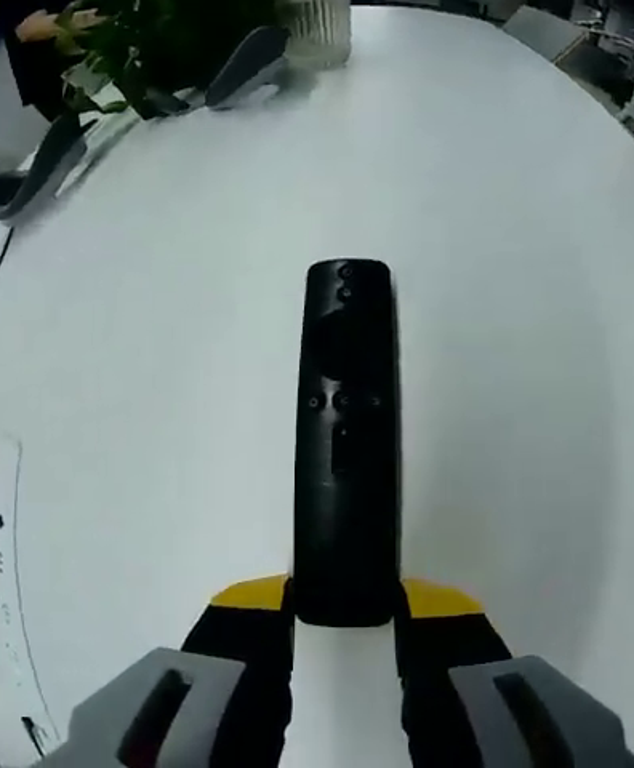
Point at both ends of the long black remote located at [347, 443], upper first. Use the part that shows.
[352, 260] and [341, 626]

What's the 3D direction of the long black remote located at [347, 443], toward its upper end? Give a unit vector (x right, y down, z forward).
[0.05, -0.96, 0.28]

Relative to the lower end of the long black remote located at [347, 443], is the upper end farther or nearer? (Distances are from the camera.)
farther

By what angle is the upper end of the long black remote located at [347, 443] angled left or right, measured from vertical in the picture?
right by 2°

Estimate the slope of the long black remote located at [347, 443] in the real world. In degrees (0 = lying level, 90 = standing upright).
1°

